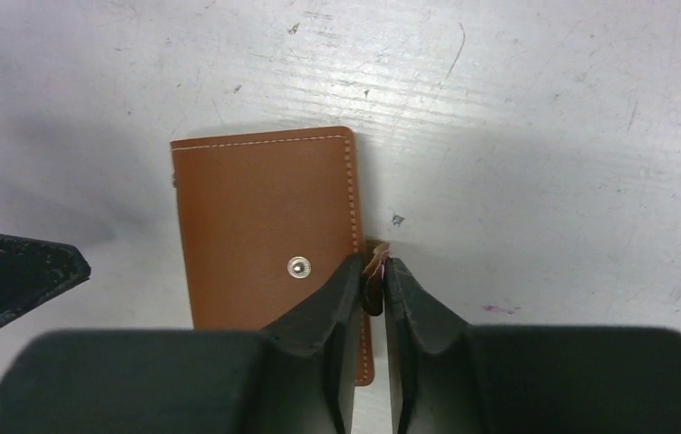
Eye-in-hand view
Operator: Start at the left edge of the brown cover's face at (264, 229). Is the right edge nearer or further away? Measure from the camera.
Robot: Nearer
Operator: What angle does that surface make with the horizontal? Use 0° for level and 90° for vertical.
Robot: 0 degrees
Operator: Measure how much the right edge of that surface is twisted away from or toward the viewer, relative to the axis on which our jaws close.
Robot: 8 degrees toward
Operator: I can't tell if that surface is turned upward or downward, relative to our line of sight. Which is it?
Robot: Down
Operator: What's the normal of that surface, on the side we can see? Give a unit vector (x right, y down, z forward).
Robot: x=-0.24, y=0.17, z=-0.96
